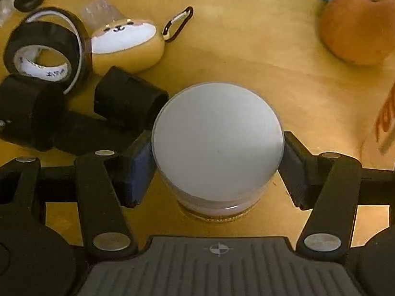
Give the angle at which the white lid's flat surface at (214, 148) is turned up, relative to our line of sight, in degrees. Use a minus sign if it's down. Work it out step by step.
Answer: Normal (right, down, forward): x=-0.04, y=-0.37, z=-0.93
Result: 21
